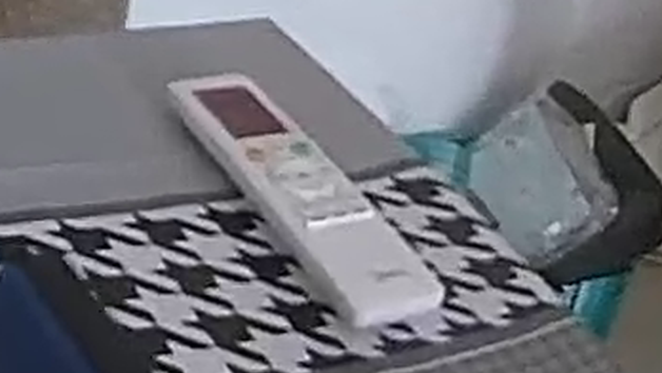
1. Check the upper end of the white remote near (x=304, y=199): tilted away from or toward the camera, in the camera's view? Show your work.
Ends: upper (x=185, y=67); lower (x=417, y=334)
Axis, lower to upper (right, down, forward): [-0.53, -0.53, 0.66]
Result: away
